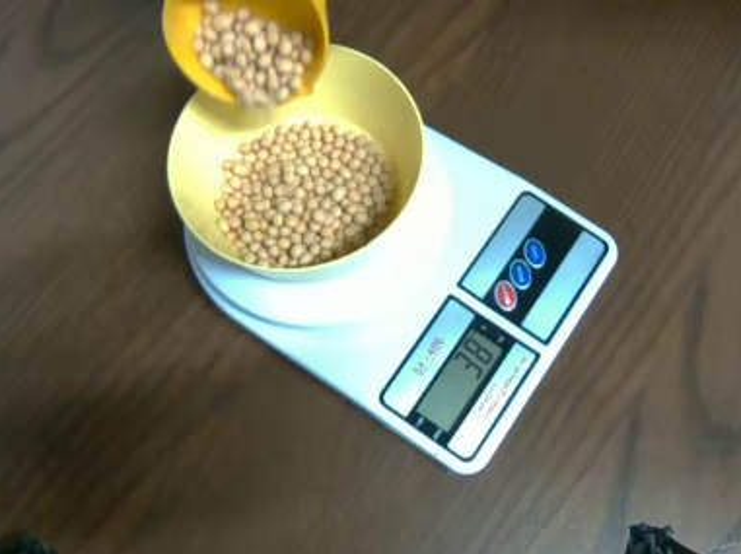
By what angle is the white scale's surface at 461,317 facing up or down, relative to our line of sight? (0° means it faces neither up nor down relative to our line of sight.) up by 18 degrees
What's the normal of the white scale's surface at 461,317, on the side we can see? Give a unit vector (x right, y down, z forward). (0.04, -0.36, -0.93)
